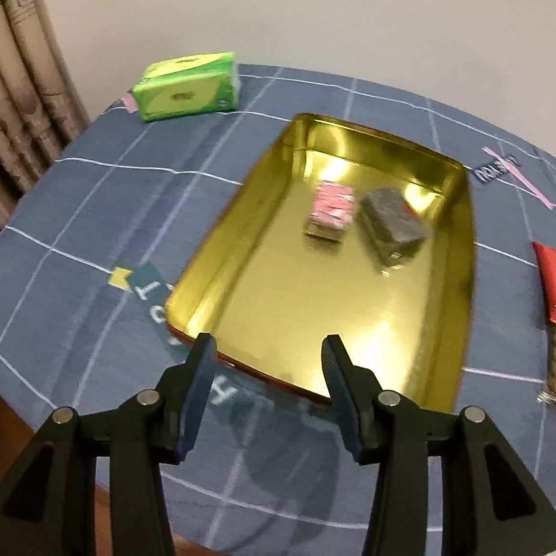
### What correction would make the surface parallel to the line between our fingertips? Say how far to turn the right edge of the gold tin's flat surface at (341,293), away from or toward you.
Turn it 2 deg away from me

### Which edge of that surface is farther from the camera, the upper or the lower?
The upper edge

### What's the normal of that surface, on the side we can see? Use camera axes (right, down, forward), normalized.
(0.01, -0.46, -0.89)

